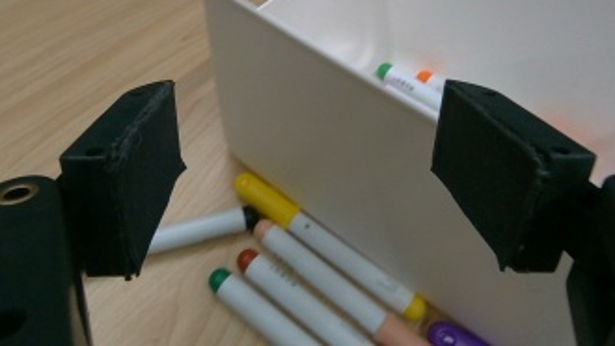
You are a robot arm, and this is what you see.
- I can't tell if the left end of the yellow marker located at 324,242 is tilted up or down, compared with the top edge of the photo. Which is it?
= up
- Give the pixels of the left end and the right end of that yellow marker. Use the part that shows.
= 238,176 and 423,316
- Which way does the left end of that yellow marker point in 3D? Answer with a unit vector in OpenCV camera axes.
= (-0.80, -0.56, 0.23)
